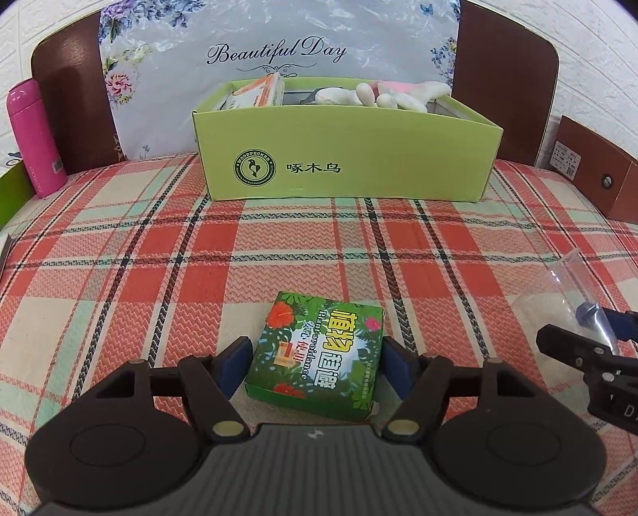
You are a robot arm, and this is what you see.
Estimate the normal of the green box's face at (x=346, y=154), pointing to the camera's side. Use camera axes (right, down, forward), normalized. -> (0.07, 0.71, -0.70)
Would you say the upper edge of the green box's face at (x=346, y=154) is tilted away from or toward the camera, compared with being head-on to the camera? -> toward
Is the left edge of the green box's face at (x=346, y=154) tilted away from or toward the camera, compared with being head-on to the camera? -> toward
